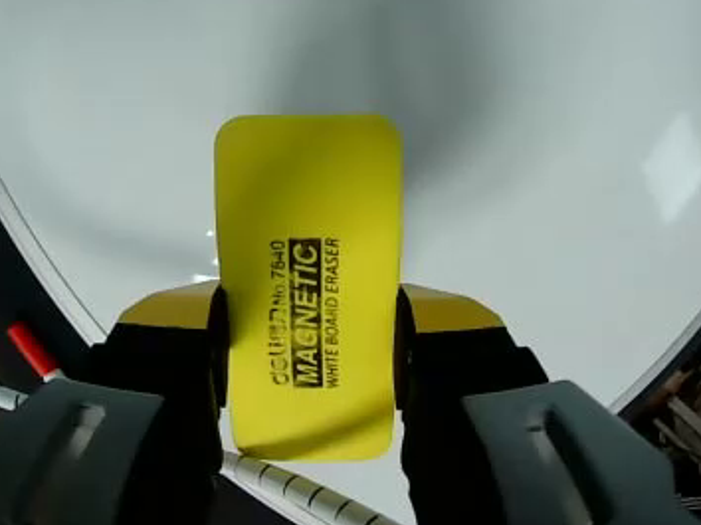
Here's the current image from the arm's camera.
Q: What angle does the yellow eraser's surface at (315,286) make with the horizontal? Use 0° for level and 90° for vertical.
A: 8°
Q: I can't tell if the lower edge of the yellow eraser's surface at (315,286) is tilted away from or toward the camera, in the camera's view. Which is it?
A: away
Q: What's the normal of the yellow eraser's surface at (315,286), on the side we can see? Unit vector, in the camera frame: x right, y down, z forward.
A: [0.07, 0.22, -0.97]
